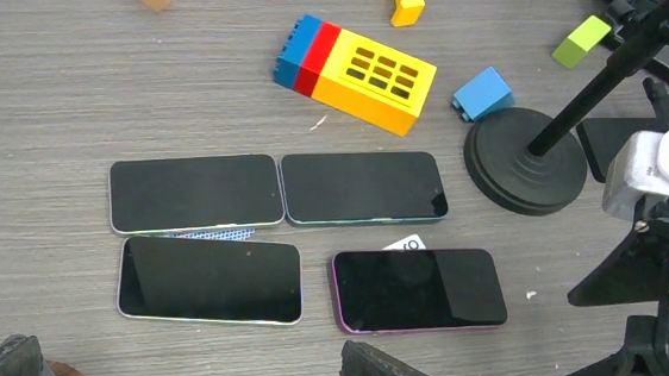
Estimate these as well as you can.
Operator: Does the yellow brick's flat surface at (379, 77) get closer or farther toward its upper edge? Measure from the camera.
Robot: Farther.
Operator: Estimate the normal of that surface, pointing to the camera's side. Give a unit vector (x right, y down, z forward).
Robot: x=0.30, y=-0.48, z=-0.82
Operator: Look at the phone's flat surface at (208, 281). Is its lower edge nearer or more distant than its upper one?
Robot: Nearer.
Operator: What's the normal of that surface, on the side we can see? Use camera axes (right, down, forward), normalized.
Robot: x=0.28, y=-0.49, z=-0.83
